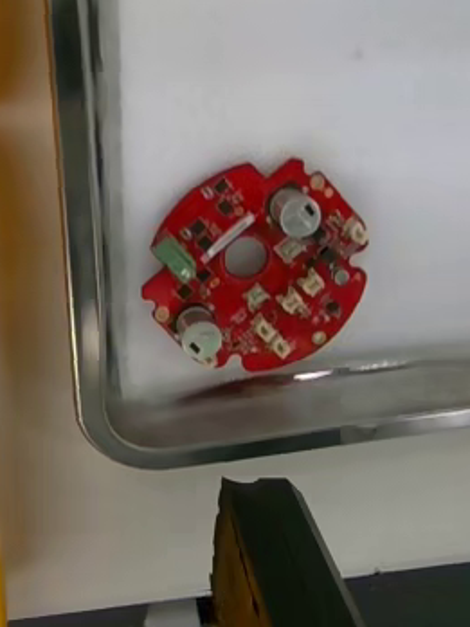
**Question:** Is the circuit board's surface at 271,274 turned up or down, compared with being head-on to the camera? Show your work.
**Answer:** Normal (right, down, forward): (0.24, 0.40, -0.88)
Result: Down.

